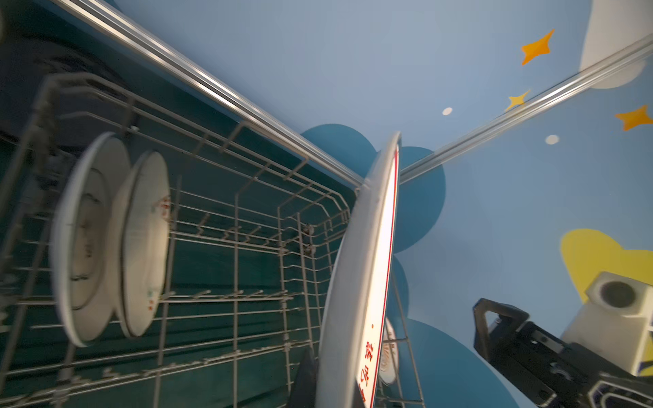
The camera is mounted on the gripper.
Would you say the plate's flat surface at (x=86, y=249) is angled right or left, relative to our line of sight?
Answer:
right
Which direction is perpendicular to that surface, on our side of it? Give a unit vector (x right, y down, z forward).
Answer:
x=0.89, y=0.08, z=0.46
